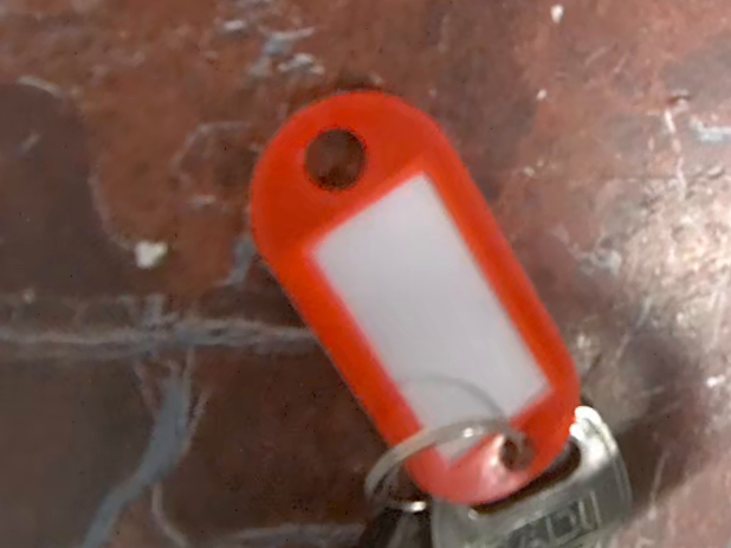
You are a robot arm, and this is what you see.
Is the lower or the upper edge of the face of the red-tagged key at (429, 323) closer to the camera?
upper
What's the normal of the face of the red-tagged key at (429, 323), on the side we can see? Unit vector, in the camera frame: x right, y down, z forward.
x=0.02, y=0.34, z=-0.94
